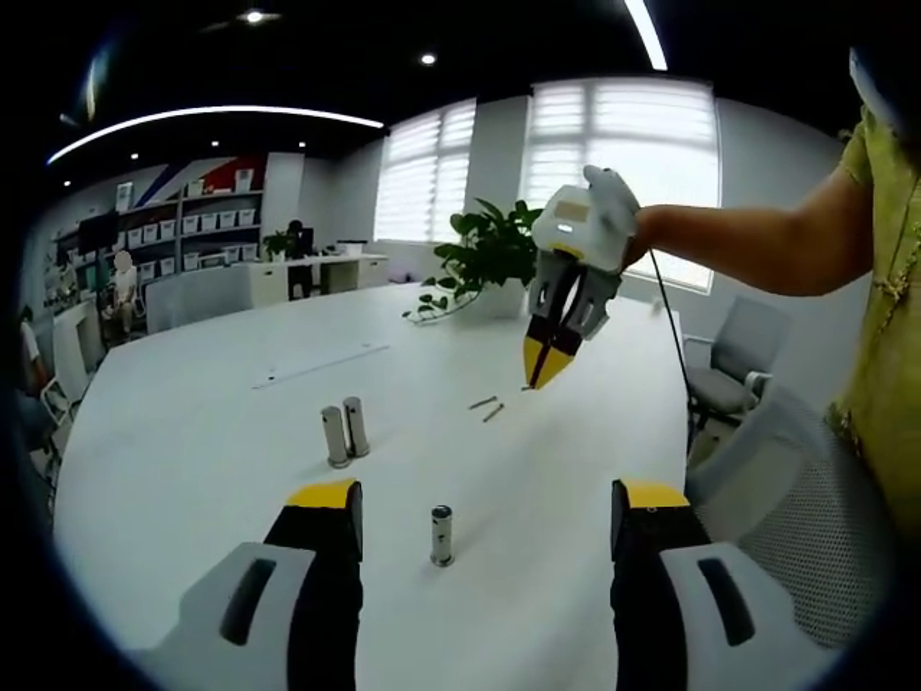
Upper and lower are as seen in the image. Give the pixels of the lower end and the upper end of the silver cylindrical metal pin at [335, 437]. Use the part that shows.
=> [340, 467] and [330, 406]
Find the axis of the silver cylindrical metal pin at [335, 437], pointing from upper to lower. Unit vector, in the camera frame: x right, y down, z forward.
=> x=-0.09, y=0.95, z=0.31
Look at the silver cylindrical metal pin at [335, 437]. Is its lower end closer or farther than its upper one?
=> farther
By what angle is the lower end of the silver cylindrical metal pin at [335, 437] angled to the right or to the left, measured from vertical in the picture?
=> 9° to the right
